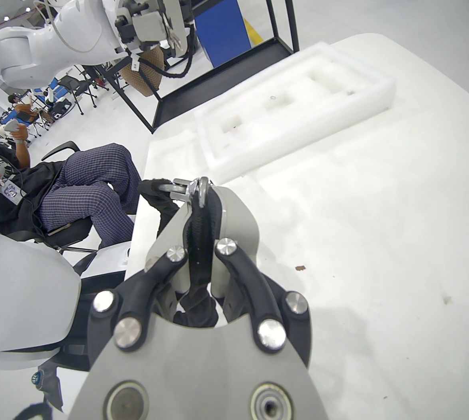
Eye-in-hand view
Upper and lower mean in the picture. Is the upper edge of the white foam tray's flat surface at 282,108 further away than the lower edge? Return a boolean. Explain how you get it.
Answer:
Normal (right, down, forward): (-0.35, -0.41, -0.84)
Result: True
